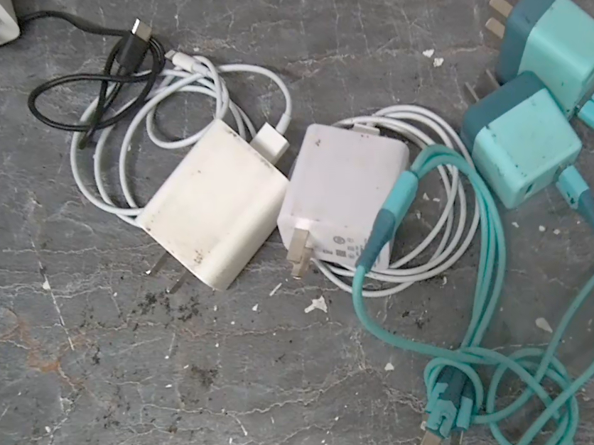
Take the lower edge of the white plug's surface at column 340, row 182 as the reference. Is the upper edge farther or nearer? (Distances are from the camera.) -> farther
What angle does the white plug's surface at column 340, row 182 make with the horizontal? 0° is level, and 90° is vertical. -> 10°
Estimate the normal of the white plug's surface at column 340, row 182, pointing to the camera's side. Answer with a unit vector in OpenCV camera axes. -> [-0.15, -0.55, -0.82]
